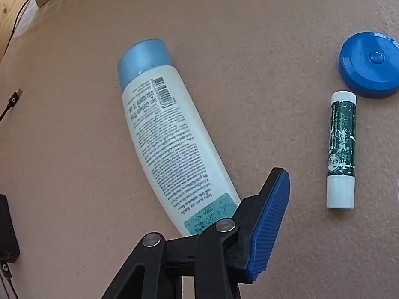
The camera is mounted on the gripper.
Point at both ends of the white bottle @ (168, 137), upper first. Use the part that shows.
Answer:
(136, 43) and (215, 225)
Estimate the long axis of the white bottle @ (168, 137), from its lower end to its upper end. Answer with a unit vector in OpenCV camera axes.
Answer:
(-0.44, -0.84, 0.33)
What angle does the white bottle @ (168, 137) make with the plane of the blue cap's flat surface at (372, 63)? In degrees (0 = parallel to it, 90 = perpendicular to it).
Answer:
3 degrees.
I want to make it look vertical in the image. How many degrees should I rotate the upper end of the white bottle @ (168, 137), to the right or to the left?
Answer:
Turn it to the right by 23 degrees.
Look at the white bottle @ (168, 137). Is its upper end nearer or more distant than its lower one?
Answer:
More distant.
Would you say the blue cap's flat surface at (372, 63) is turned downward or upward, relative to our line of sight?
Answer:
Upward.
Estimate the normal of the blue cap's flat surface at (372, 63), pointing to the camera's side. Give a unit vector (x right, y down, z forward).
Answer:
(-0.36, -0.22, -0.90)
